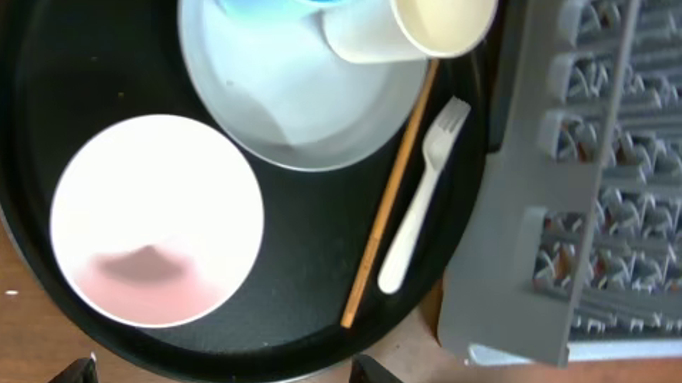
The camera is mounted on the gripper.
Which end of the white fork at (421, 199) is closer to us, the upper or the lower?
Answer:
the lower end
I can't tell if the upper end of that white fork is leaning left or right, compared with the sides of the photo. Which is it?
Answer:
right
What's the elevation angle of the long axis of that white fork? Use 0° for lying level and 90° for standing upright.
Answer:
1°
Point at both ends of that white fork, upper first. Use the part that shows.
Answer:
(458, 99) and (385, 292)
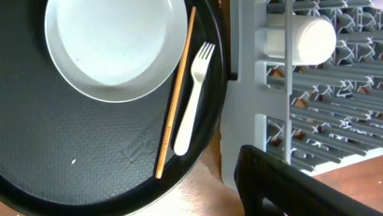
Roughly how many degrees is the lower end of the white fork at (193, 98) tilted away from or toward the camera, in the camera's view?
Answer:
away from the camera by 3°
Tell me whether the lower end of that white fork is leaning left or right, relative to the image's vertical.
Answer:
left
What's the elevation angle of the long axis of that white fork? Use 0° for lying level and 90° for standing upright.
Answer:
1°
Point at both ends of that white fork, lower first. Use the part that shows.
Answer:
(179, 156) and (207, 42)
